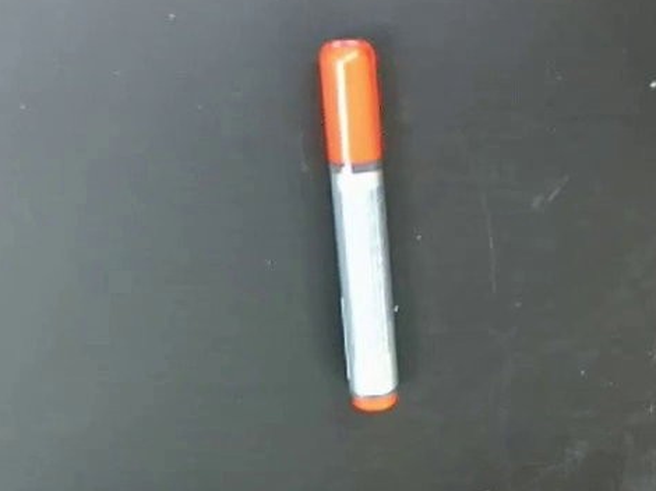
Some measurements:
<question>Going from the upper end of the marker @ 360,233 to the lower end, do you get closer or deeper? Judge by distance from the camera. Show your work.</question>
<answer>Ends: lower 372,412; upper 348,38
Axis, upper to lower (right, down, forward): [0.07, 0.95, 0.31]
Result: deeper</answer>
